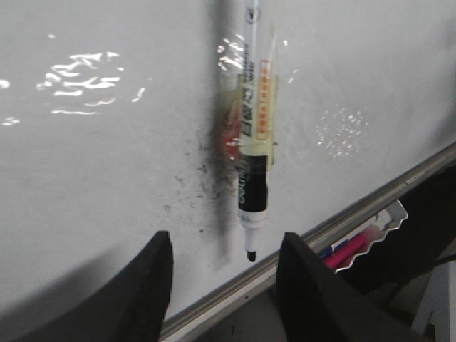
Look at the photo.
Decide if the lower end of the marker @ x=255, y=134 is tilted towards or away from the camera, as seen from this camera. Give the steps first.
Ends: lower x=253, y=261; upper x=258, y=0
Axis, upper to lower (right, down, forward): x=0.00, y=0.94, z=0.33
Result: Away from the camera
